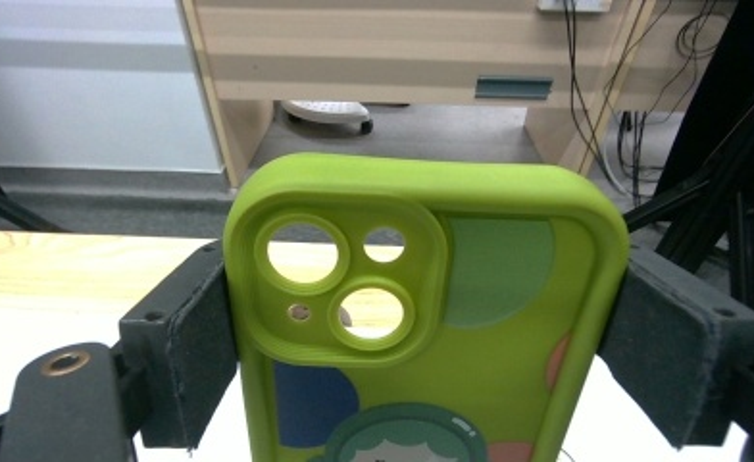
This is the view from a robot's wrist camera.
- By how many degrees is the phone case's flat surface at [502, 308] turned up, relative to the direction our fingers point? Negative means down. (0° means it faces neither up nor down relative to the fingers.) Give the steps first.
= Normal (right, down, forward): x=0.01, y=0.38, z=-0.93
Fingers: x=0.00, y=-0.31, z=0.95
Result: -4
